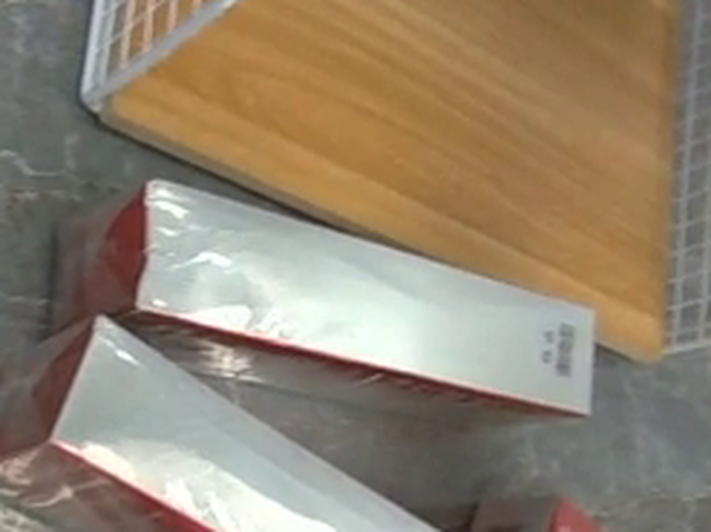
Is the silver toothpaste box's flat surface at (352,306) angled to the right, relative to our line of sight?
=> yes
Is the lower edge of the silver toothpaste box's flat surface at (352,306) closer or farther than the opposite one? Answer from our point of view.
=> closer
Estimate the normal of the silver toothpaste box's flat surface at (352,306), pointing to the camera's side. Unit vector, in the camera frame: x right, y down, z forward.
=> [0.67, -0.16, -0.73]
